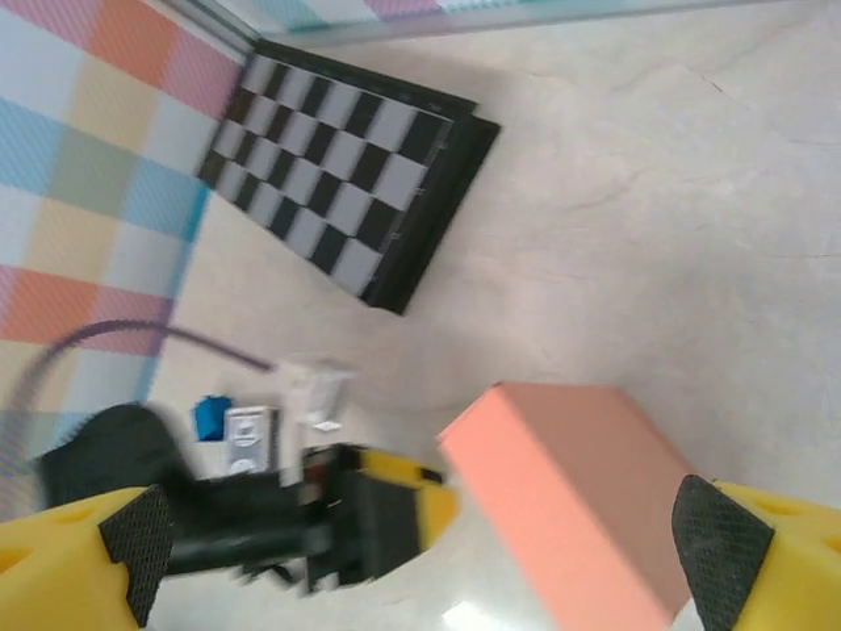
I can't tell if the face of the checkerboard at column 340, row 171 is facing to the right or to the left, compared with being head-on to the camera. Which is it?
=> Left.
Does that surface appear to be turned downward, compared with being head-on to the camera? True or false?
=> False.
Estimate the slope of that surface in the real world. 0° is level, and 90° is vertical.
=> 0 deg.
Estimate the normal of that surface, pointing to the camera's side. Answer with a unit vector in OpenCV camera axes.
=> (-0.58, -0.18, -0.79)
